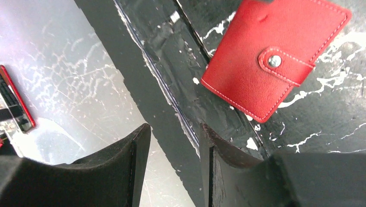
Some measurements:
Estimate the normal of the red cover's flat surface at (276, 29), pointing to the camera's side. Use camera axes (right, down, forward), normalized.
x=-0.43, y=0.21, z=-0.88
